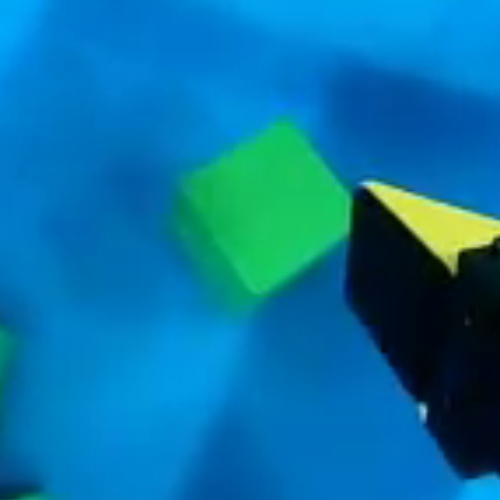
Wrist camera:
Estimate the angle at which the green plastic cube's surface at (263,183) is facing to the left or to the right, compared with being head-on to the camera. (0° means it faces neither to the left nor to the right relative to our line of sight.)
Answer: right by 11 degrees
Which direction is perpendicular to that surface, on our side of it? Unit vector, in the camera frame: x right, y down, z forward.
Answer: [0.17, -0.11, -0.98]
